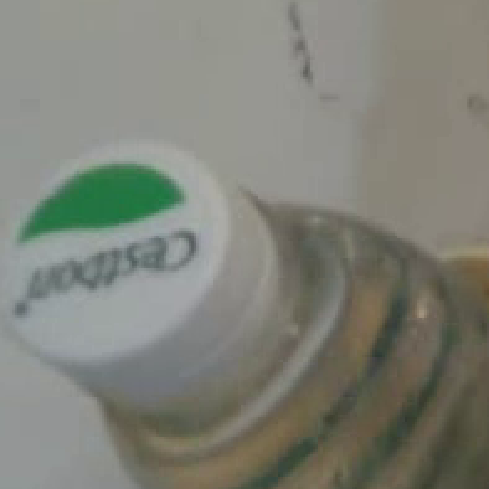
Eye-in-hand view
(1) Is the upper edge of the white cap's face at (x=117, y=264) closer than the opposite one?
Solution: no
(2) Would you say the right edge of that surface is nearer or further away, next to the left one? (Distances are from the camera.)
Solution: nearer
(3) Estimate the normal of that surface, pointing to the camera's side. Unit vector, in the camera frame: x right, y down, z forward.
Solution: [-0.39, -0.37, -0.84]
